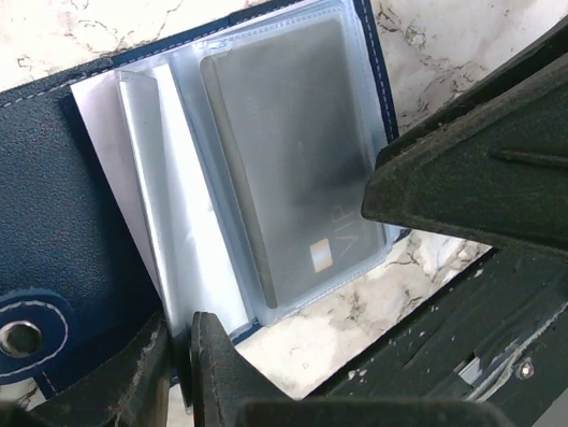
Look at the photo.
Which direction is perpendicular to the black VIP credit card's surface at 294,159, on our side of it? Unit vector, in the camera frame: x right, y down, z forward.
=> [0.58, 0.09, -0.81]
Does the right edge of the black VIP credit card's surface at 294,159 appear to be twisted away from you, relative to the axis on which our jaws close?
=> yes
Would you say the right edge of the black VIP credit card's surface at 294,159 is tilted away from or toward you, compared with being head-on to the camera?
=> away
